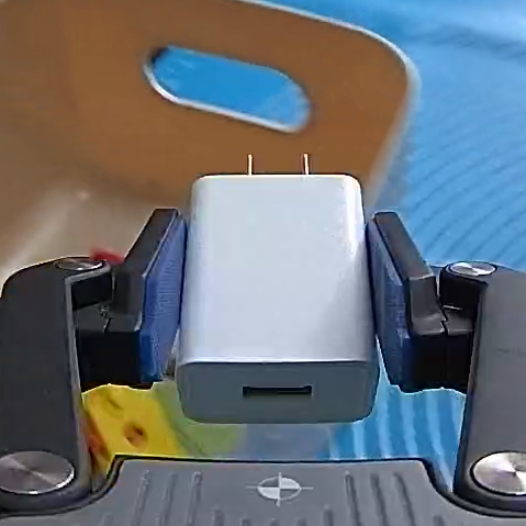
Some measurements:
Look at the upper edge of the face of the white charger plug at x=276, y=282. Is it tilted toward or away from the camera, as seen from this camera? away
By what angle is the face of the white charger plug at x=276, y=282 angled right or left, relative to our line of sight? 0 degrees
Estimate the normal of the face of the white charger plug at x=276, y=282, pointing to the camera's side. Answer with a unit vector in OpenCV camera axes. [-0.01, -0.51, -0.86]
